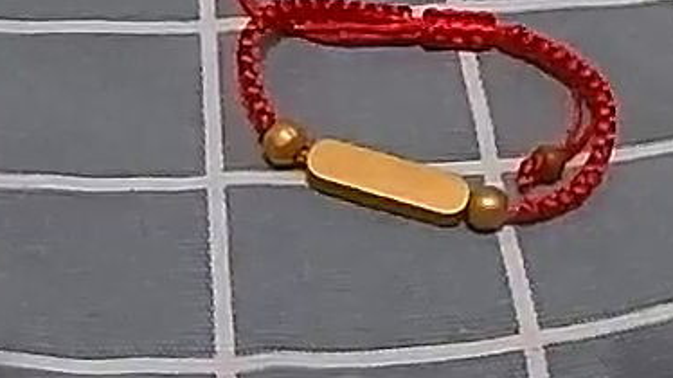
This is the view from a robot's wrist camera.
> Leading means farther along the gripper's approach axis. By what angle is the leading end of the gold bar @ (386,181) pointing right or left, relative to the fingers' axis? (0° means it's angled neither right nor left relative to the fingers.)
71° left.
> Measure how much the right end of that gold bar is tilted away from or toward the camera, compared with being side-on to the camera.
5° toward the camera.
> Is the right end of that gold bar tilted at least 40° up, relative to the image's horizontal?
Nope.
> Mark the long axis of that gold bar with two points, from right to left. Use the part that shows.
(467,206) and (306,155)
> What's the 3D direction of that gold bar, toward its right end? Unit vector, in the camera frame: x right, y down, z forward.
[0.94, 0.32, -0.13]
